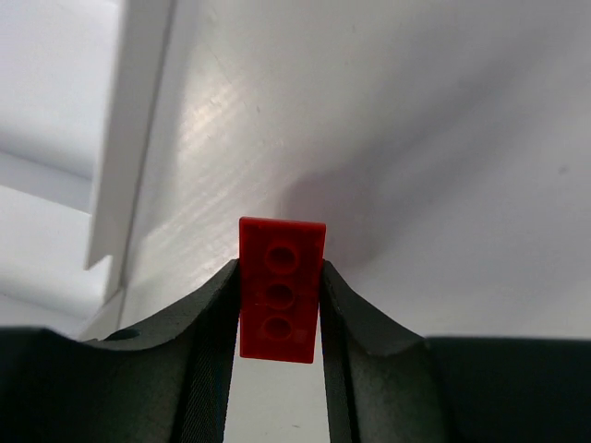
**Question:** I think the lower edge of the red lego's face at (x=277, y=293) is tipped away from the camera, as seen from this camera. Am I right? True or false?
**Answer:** true

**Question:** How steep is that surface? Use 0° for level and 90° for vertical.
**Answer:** 1 degree

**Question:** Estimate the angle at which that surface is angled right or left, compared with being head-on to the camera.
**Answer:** left by 5 degrees

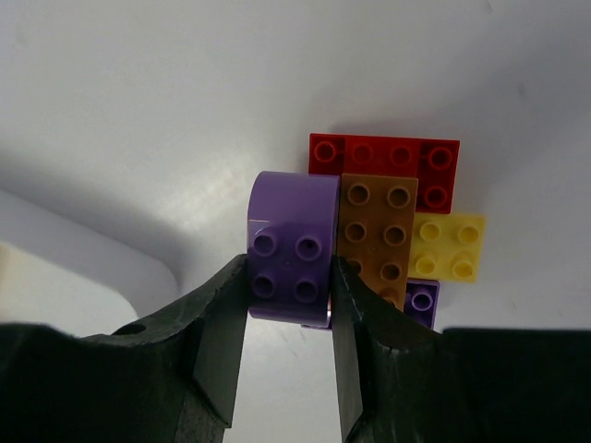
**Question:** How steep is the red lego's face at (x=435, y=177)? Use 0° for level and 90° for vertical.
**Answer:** 7 degrees

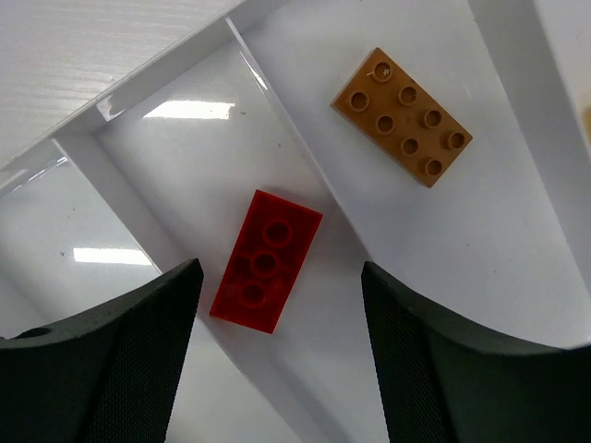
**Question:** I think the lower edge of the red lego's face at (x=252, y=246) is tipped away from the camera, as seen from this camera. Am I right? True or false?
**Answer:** true

